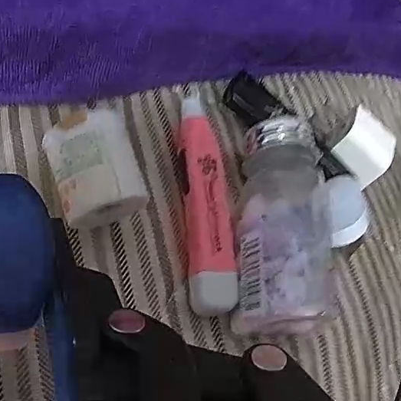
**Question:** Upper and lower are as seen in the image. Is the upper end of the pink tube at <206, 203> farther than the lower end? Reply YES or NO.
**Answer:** YES

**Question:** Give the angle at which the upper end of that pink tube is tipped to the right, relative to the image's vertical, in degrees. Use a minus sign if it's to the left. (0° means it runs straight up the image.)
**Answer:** -6

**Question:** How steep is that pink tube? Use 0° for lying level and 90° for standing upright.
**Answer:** 0 deg

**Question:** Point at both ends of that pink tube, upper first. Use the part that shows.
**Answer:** <190, 91> and <214, 316>

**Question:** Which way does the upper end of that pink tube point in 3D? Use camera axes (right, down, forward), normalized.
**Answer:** (-0.11, -0.92, 0.37)

